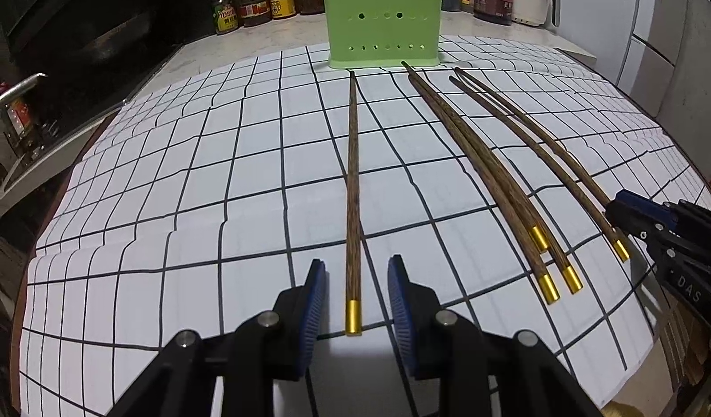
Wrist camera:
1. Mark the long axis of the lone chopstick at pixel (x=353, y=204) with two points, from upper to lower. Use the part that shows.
(x=353, y=72) and (x=353, y=336)
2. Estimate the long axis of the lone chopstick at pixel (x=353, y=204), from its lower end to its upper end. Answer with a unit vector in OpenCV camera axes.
(-0.01, -0.77, 0.64)
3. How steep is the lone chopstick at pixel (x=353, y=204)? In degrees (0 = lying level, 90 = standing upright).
1°
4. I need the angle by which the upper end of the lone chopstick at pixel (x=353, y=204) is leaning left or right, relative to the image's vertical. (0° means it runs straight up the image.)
0°
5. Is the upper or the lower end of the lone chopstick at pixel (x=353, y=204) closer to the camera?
lower
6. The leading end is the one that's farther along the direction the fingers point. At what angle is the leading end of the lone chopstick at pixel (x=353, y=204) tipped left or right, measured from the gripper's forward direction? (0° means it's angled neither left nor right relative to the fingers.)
0°
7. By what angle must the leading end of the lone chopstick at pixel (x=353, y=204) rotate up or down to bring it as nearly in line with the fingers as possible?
turn it 33° down
